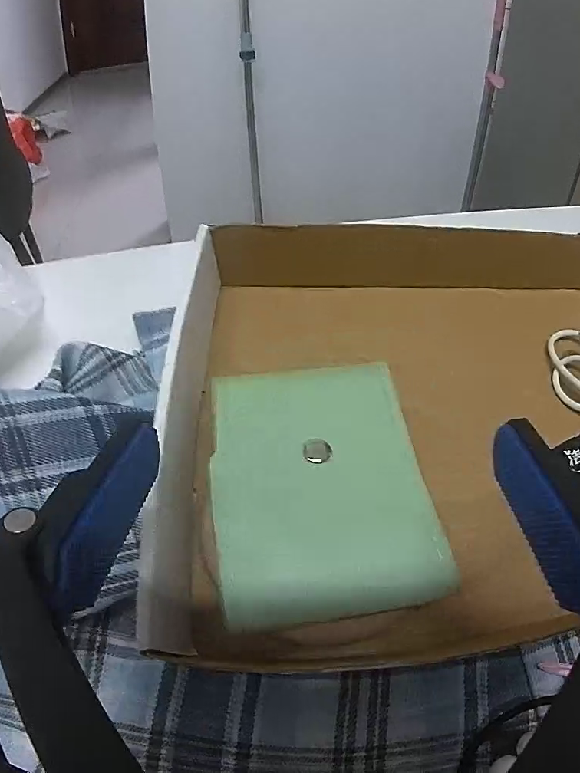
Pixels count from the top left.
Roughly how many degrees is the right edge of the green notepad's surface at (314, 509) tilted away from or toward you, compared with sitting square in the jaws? Away from me by 5°.
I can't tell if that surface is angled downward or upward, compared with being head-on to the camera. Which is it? Upward.
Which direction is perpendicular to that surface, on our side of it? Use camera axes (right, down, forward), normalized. (0.05, -0.64, -0.77)
